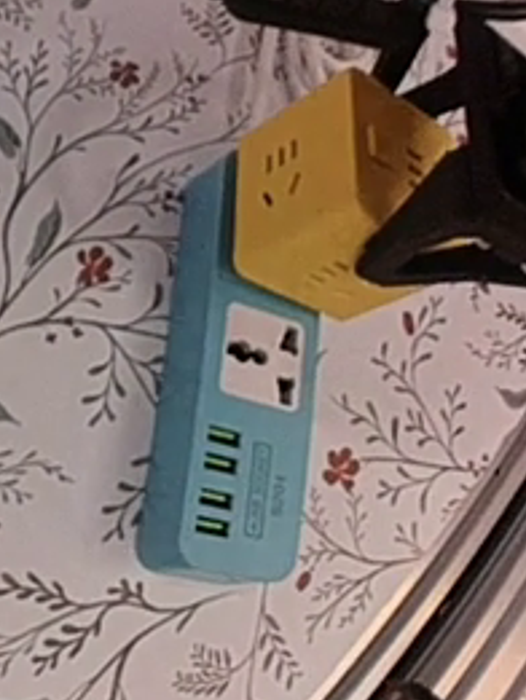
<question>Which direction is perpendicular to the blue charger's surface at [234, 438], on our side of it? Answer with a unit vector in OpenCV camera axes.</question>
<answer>x=0.56, y=-0.21, z=-0.80</answer>
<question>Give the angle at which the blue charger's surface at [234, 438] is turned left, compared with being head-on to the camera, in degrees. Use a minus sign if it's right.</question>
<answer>-33</answer>
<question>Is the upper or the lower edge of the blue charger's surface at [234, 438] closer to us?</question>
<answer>Lower.</answer>
